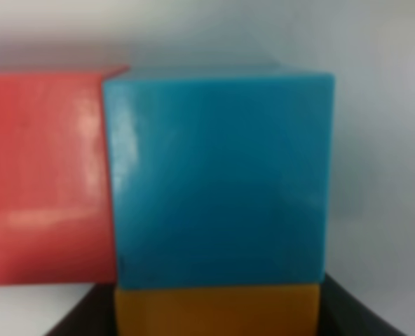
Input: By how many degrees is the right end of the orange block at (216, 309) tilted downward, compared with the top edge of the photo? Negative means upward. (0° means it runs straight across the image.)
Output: -2
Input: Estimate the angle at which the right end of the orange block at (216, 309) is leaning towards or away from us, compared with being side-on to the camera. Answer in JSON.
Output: {"direction": "away", "degrees": 3}
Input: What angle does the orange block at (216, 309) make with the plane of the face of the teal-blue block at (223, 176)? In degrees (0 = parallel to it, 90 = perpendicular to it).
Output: 0 degrees
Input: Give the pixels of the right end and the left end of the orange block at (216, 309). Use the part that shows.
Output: (321, 306) and (115, 312)
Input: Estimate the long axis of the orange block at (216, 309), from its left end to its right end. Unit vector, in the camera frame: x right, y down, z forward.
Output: [1.00, -0.03, 0.04]
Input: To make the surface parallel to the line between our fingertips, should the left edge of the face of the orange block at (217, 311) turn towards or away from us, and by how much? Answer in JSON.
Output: {"turn": "none", "degrees": 0}
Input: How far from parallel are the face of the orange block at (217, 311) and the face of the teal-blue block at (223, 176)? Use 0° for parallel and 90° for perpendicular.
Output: 1 degree
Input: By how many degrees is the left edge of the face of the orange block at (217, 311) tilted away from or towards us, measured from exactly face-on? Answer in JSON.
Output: {"direction": "towards", "degrees": 4}
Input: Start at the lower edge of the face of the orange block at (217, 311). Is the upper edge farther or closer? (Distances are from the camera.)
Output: Closer
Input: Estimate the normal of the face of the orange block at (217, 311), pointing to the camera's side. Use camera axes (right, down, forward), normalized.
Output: [0.04, 0.28, -0.96]
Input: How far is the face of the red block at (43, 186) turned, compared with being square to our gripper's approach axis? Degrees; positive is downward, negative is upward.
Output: -7
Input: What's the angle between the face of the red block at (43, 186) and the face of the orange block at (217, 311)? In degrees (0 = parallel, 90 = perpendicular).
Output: 2 degrees
